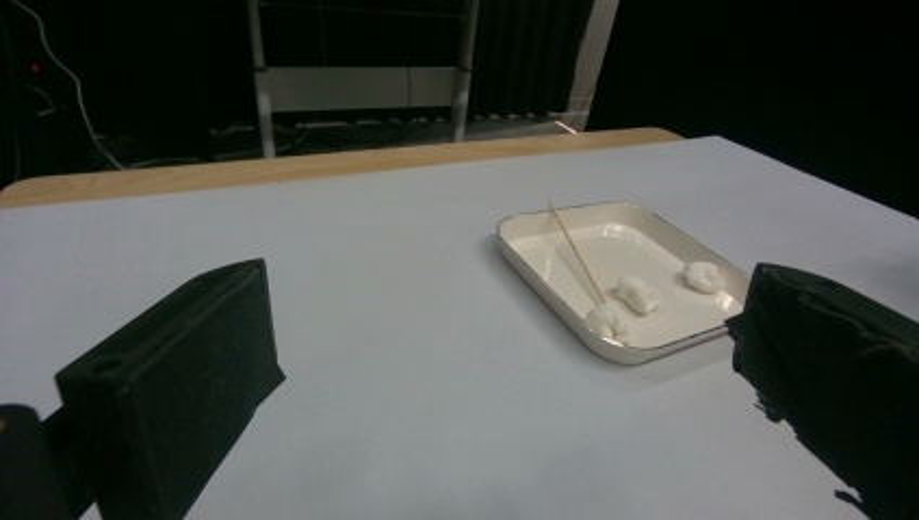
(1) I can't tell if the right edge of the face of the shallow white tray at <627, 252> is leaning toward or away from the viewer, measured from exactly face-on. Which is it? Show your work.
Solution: Normal (right, down, forward): [0.11, -0.82, -0.57]
Result: away
